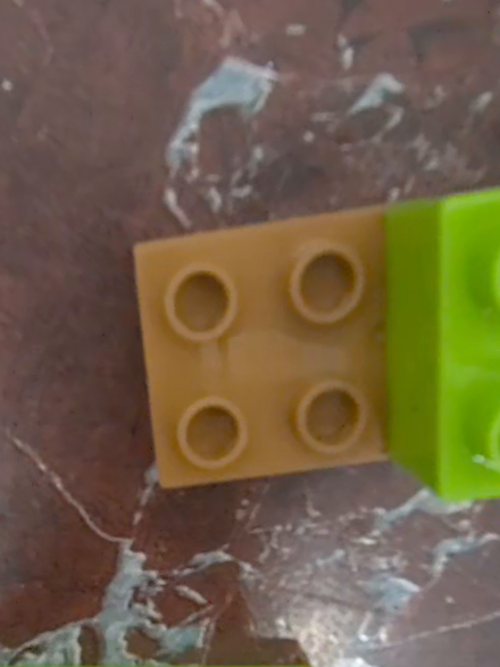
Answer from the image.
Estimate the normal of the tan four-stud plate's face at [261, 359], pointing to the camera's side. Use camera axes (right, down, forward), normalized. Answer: x=0.13, y=0.09, z=-0.99
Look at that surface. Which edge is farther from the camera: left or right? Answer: the right edge
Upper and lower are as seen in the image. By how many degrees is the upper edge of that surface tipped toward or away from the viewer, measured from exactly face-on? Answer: toward the viewer by 7 degrees
